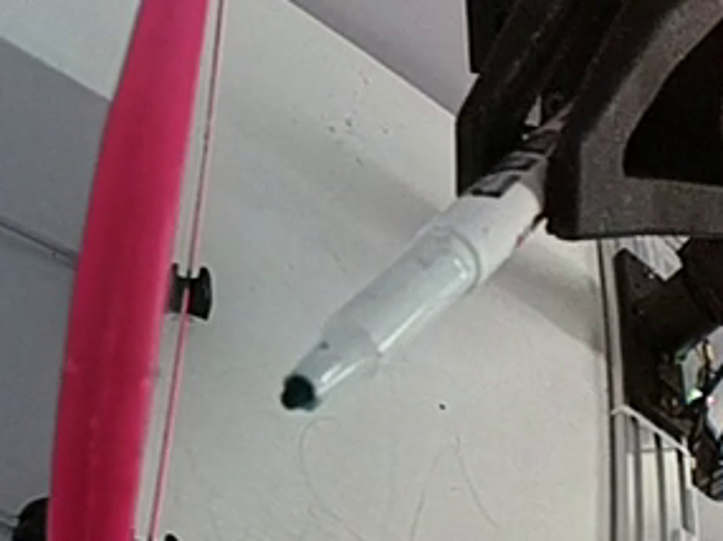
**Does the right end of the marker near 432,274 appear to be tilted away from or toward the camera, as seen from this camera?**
Away.

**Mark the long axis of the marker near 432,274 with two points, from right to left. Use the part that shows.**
573,134 and 285,406

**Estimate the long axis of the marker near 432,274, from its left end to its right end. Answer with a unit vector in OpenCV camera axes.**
(0.60, -0.50, 0.63)

